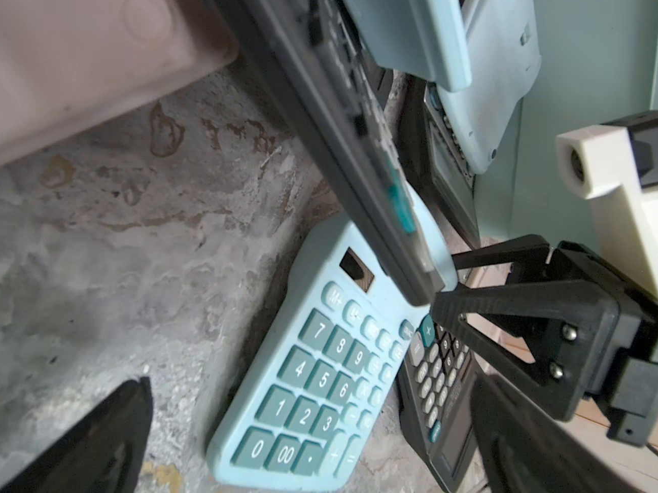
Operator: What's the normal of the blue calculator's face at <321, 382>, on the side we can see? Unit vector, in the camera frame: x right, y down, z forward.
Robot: [0.62, 0.25, -0.74]
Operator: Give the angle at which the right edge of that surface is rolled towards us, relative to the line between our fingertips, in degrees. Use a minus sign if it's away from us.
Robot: -35
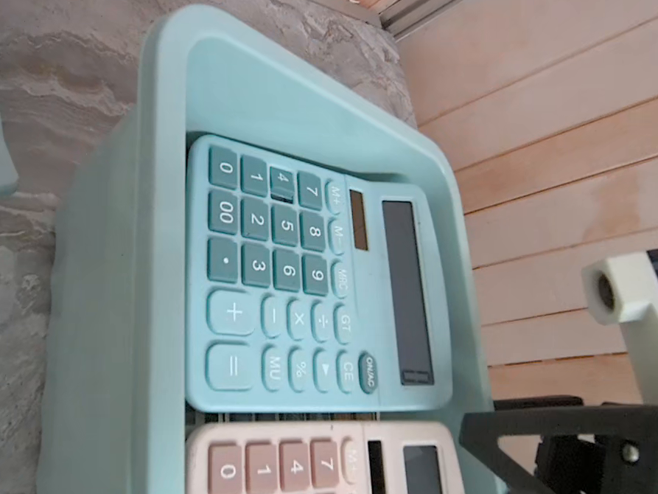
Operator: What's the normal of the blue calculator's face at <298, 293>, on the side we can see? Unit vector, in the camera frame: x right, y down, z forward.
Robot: [0.67, -0.28, -0.69]
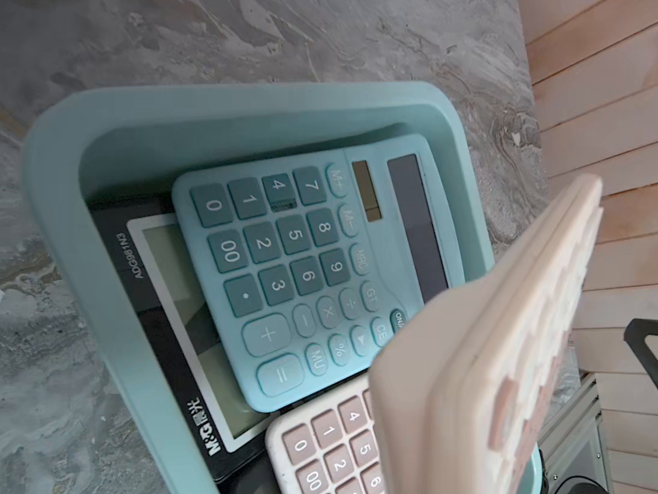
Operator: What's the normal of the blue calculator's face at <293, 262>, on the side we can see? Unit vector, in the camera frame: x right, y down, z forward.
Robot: [0.29, -0.15, -0.94]
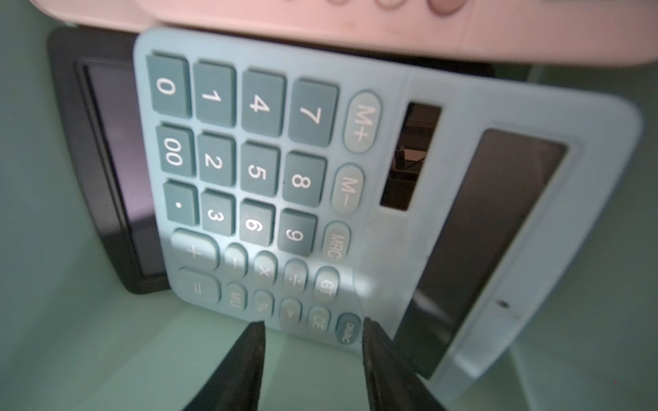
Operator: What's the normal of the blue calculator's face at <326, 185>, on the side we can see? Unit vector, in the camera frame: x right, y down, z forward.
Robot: [-0.16, 0.41, -0.90]
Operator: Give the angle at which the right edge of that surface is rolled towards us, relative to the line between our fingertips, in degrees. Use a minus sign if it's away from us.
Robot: 11
